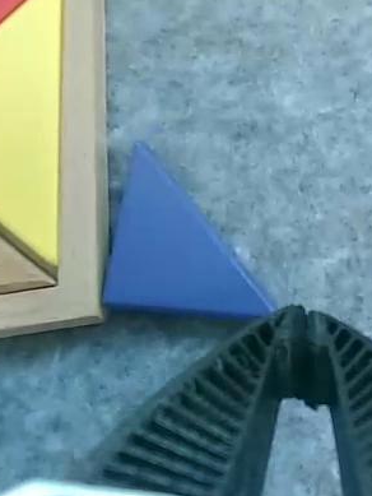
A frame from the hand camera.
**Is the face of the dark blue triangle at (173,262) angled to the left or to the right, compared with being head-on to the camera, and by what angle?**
18° left

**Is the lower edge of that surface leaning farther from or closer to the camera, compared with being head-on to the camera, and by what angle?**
19° closer

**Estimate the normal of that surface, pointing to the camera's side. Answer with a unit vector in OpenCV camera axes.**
(-0.28, -0.34, -0.90)

